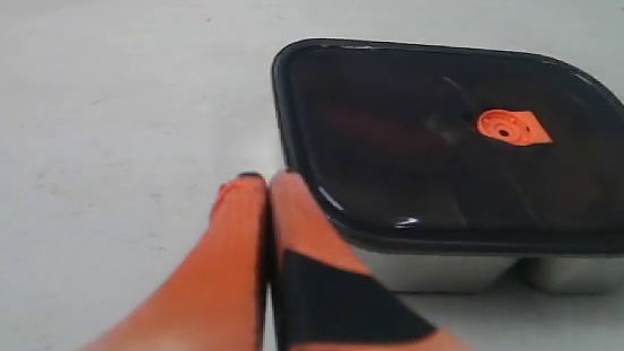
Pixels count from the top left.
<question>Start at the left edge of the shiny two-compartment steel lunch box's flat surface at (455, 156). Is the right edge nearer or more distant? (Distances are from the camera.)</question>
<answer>More distant</answer>
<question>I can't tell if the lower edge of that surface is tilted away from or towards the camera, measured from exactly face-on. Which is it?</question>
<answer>Towards</answer>
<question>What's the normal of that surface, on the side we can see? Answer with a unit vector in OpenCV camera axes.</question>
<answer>x=0.21, y=-0.68, z=-0.70</answer>
